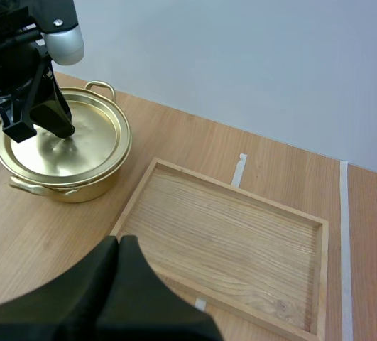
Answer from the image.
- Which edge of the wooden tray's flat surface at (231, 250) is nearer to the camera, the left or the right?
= the left edge
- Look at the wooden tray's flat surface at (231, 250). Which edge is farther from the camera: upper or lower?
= the upper edge
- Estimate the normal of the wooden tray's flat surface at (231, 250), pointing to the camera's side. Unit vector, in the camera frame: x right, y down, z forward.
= x=0.15, y=-0.59, z=-0.79
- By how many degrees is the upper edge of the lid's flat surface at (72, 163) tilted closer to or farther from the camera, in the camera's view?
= farther from the camera by 37°
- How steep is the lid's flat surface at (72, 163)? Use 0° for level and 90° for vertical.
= 3°
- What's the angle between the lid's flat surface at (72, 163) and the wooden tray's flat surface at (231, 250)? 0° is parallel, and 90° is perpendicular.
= 3°
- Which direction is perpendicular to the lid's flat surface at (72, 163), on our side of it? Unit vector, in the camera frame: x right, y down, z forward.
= x=0.19, y=-0.58, z=-0.79
